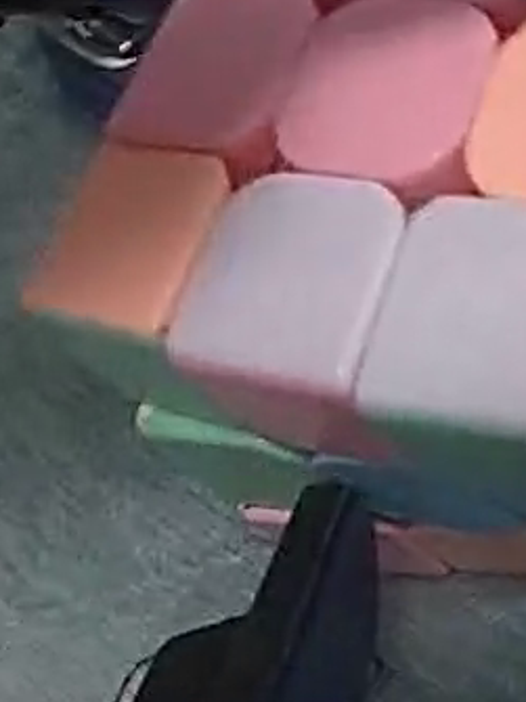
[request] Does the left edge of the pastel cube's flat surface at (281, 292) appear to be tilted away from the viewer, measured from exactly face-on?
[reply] yes
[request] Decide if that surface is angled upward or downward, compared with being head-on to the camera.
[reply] up
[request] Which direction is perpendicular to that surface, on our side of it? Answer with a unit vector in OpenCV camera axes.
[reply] [-0.46, -0.41, -0.79]
